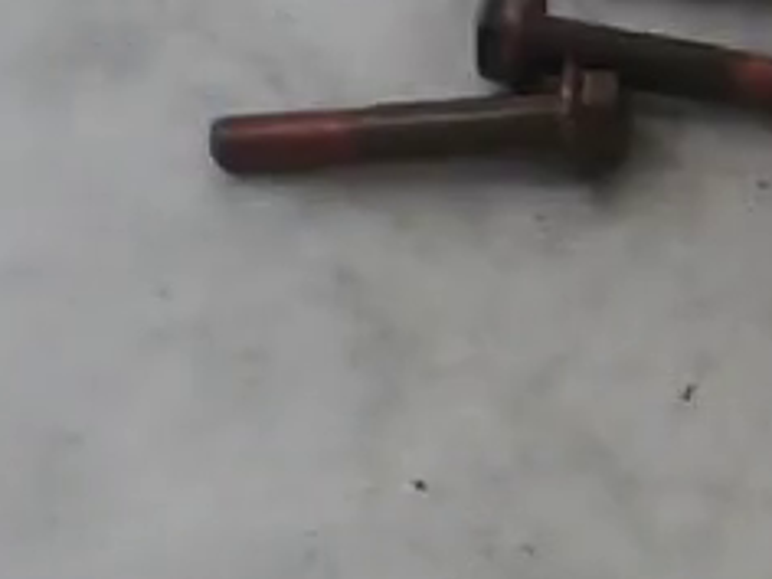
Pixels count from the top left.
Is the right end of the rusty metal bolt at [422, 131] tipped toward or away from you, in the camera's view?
toward

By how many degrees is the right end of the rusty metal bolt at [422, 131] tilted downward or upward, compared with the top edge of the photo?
up by 4°

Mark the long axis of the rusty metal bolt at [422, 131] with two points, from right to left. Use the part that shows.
[627, 117] and [210, 145]

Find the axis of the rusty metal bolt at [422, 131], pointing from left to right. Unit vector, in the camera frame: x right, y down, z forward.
[0.96, -0.08, -0.28]

